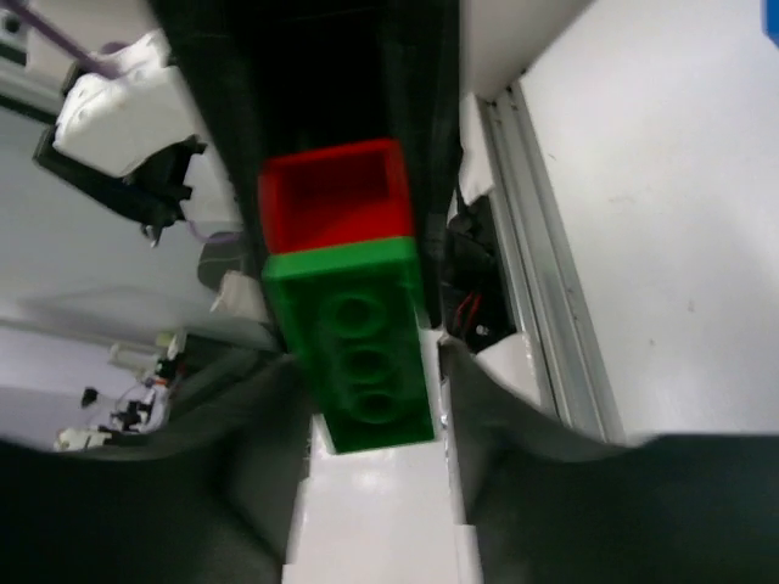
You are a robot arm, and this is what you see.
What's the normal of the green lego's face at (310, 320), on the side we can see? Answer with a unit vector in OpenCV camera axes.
[-0.01, 0.58, -0.82]
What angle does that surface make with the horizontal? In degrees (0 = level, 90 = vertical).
77°.
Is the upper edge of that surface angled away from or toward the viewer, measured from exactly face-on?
Toward.
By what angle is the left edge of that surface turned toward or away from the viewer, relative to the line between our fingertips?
1° toward.
